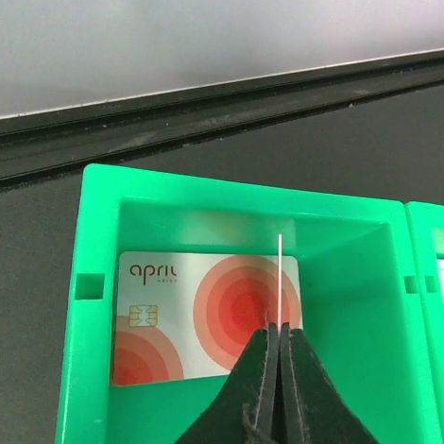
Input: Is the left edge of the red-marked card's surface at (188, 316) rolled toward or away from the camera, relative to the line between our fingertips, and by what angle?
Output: 26° toward
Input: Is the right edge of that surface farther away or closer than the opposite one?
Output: farther away
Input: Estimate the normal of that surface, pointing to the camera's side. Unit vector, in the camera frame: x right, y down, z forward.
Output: [0.29, -0.25, -0.92]
